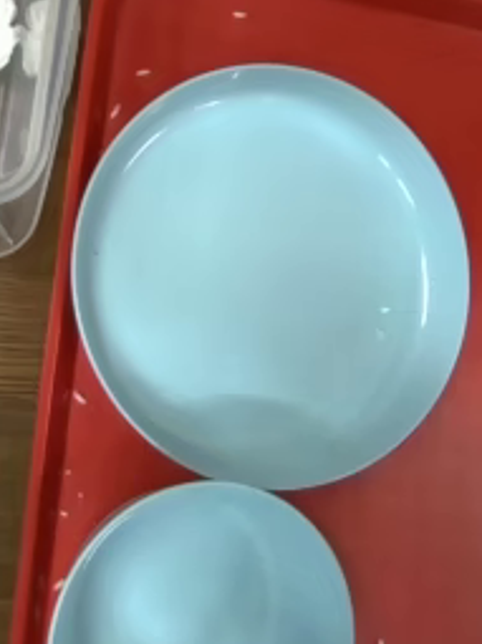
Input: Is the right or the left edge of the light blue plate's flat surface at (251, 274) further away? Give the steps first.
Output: Normal (right, down, forward): [0.33, 0.01, -0.94]
Result: right
